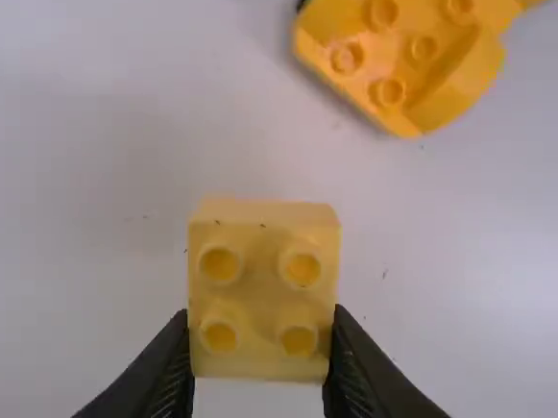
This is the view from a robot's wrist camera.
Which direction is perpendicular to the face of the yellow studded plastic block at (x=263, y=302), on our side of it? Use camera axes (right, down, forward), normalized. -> (0.05, 0.19, -0.98)
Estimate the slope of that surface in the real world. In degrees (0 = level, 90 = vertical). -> 3°
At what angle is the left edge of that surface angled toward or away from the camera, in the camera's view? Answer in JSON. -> {"direction": "toward", "degrees": 1}
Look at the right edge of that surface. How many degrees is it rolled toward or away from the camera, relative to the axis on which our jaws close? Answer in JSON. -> {"direction": "none", "degrees": 0}
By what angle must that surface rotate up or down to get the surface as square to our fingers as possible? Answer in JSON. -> {"turn": "down", "degrees": 18}
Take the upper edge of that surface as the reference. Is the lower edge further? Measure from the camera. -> yes
